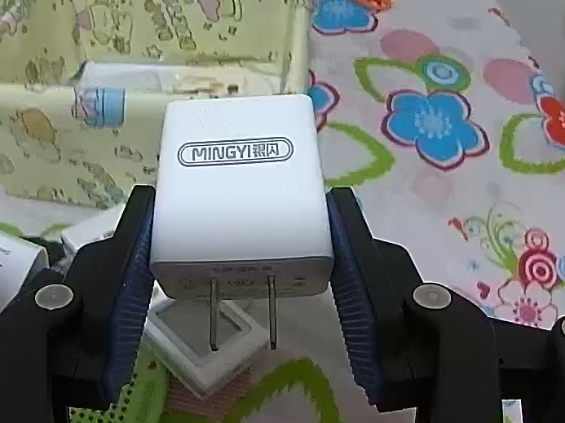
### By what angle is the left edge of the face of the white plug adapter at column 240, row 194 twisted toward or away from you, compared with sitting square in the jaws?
Away from me by 4°.

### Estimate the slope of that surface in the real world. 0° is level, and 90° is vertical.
10°.

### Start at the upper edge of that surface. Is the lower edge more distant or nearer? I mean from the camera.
Nearer.

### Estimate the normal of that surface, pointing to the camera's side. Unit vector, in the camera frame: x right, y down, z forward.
x=0.00, y=-0.45, z=-0.89

